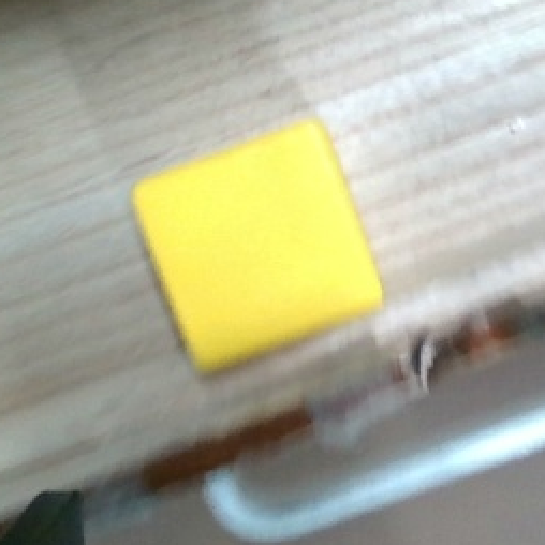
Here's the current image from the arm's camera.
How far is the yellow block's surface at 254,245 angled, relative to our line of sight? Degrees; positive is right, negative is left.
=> -7
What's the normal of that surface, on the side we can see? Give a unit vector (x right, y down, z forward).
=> (-0.09, 0.13, -0.99)
